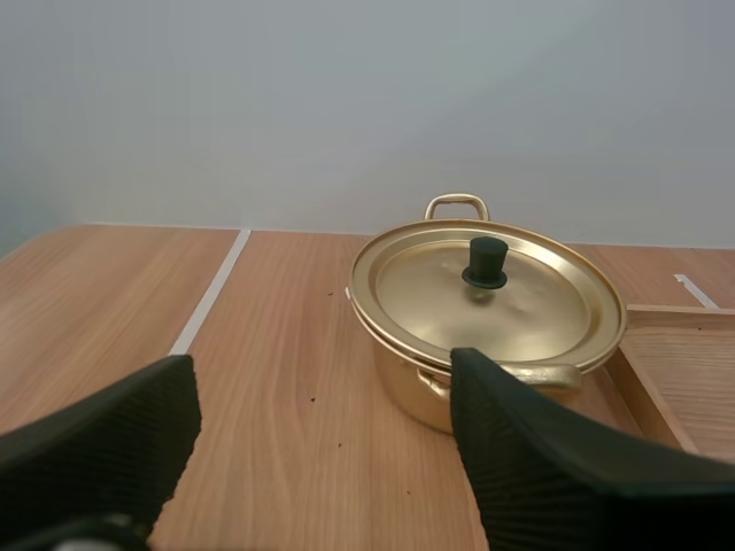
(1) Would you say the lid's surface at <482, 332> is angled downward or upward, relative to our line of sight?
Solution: Up
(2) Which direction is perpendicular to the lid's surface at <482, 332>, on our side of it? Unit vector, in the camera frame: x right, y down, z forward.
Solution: x=0.01, y=-0.84, z=-0.55
